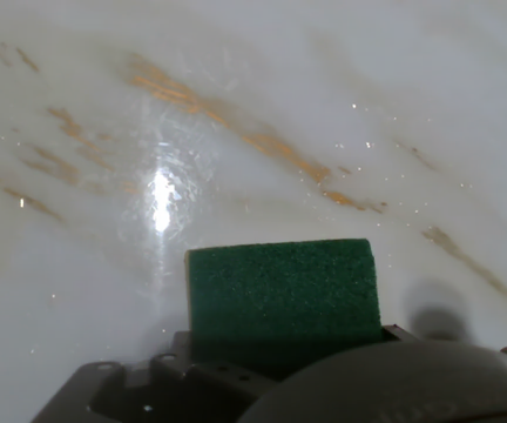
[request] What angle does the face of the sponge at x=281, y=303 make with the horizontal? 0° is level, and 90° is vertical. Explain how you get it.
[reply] Normal (right, down, forward): x=0.10, y=-0.25, z=-0.96
Up: x=0.15, y=-0.12, z=-0.98
Result: 8°
